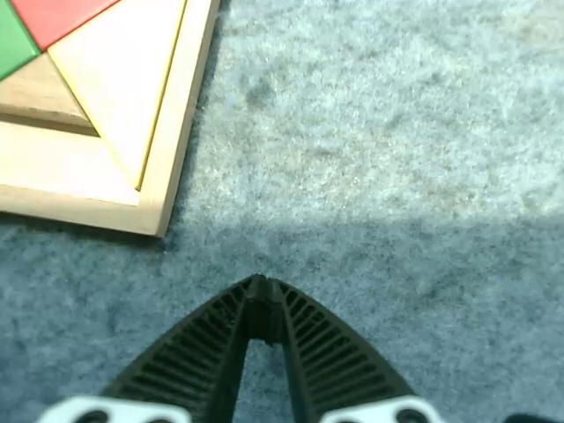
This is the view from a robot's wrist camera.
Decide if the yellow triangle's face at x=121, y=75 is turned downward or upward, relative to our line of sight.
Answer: up
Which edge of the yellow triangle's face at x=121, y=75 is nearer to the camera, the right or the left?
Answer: right
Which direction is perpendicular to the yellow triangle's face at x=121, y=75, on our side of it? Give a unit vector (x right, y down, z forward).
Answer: [-0.08, -0.18, -0.98]
